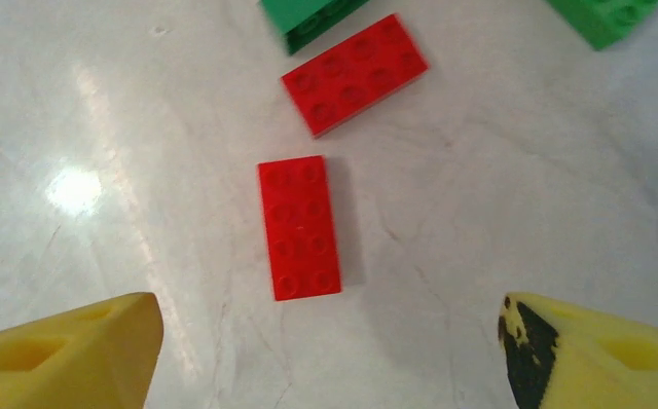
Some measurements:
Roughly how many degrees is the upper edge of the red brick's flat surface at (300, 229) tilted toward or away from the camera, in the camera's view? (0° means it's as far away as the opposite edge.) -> 5 degrees toward the camera
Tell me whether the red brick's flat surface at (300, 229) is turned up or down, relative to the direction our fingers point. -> up
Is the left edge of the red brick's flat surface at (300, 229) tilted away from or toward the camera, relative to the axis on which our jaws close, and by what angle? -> 4 degrees toward the camera
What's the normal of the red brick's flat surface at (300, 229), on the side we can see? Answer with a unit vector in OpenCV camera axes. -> (0.06, 0.03, -1.00)
